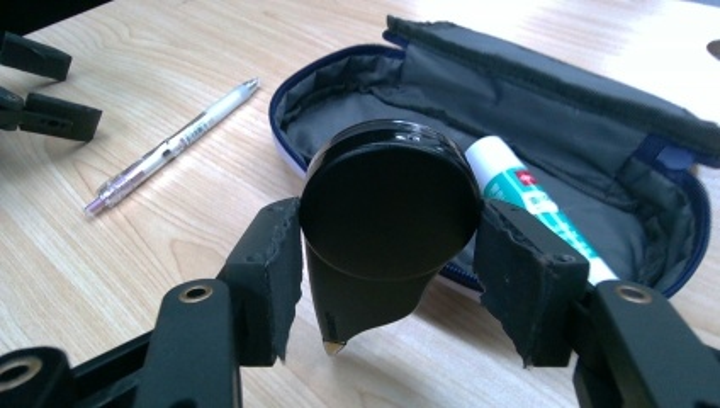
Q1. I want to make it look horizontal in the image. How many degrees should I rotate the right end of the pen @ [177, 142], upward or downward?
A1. turn it 38° down

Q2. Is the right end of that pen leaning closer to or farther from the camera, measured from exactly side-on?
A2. farther

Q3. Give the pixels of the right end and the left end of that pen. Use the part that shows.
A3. [258, 80] and [85, 213]

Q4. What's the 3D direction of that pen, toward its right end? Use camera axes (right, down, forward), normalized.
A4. [0.52, -0.68, 0.52]

